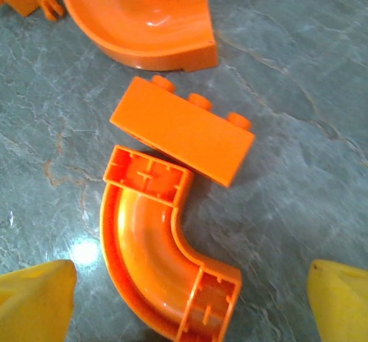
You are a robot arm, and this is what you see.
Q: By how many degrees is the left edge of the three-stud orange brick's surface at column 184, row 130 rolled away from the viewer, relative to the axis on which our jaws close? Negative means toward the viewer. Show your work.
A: Normal (right, down, forward): x=-0.16, y=-0.11, z=-0.98
Line between the fingertips: x=1.00, y=0.00, z=-0.03
Result: 8
